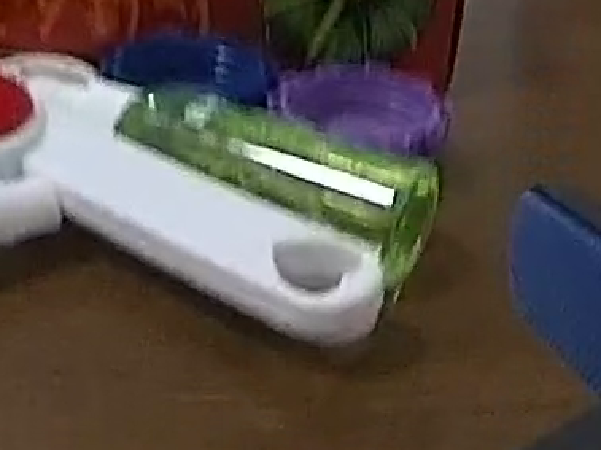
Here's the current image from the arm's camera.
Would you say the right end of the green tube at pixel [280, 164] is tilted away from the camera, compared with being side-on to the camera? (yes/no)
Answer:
No.
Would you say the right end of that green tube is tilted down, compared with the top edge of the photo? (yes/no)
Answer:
Yes.
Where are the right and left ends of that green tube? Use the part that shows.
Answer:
[432, 225] and [128, 100]
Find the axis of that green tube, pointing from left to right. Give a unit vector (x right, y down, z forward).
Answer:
(0.83, 0.37, -0.42)
